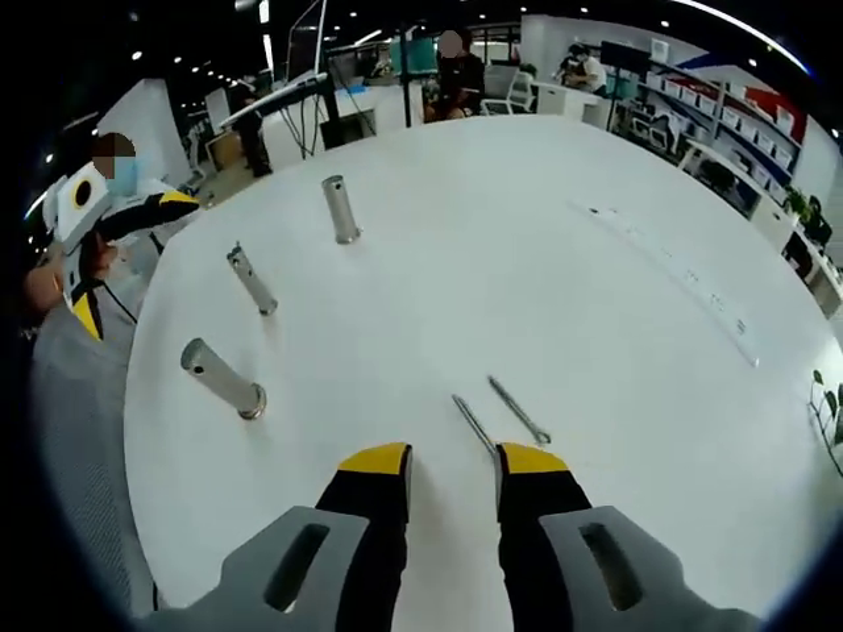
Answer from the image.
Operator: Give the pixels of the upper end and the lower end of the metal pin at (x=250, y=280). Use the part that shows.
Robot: (x=230, y=248) and (x=272, y=311)
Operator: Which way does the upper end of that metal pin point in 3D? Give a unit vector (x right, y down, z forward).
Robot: x=-0.08, y=-0.60, z=-0.79
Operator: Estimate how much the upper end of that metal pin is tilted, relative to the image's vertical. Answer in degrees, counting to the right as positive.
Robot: -33
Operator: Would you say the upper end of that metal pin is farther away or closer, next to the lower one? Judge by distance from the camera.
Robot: Closer.
